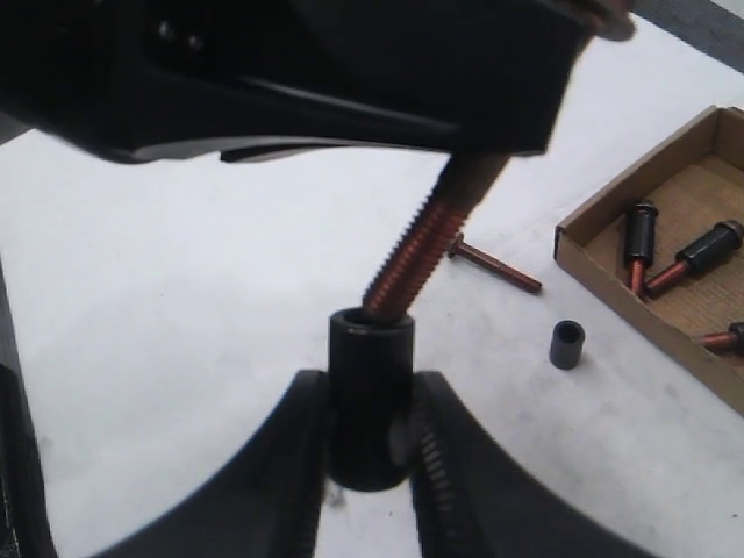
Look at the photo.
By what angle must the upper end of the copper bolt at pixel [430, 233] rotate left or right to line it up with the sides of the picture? turn it left by 32 degrees
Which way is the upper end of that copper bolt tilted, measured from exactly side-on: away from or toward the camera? toward
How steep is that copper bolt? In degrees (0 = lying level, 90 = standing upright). 36 degrees
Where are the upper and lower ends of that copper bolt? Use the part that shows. [487, 142] and [375, 321]
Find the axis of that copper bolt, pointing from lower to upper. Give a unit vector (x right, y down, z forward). [0.49, -0.81, -0.32]
